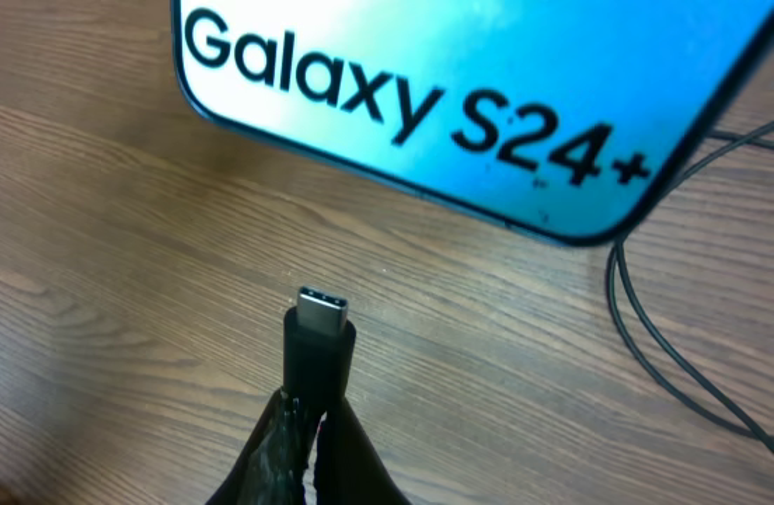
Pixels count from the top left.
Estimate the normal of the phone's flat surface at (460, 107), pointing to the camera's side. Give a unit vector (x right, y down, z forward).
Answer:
x=-0.30, y=0.48, z=-0.82
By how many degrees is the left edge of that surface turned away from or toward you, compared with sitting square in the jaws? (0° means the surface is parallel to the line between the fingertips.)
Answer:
away by 24°
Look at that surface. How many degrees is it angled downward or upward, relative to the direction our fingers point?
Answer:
down by 7°
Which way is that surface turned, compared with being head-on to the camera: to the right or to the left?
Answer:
left
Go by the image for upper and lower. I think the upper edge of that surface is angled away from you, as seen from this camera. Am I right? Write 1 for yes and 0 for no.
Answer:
0
